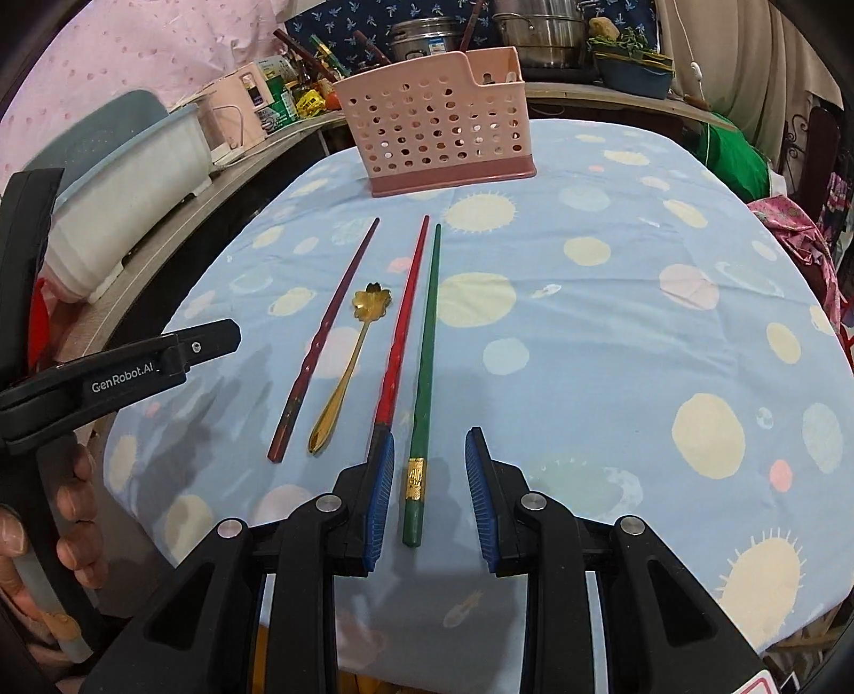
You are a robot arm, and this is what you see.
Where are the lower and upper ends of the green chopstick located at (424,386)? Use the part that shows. (410,548) and (438,223)
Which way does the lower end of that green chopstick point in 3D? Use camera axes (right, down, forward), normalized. (-0.07, 0.77, -0.64)
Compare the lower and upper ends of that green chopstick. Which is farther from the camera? The upper end.
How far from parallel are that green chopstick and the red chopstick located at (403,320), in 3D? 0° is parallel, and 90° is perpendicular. 2 degrees.
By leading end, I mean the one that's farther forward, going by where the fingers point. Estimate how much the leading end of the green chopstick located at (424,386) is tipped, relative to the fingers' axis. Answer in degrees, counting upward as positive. 37
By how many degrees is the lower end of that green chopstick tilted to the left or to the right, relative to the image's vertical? To the left by 5 degrees.
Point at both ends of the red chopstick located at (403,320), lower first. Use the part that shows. (382,426) and (426,216)
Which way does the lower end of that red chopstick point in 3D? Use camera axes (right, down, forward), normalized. (-0.10, 0.77, -0.63)
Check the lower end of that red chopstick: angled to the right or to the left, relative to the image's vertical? To the left.
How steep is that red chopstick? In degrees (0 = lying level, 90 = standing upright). 1 degree.
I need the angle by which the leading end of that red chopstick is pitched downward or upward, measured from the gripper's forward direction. Upward by 38 degrees.
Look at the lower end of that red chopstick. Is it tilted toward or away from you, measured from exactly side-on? Toward me.
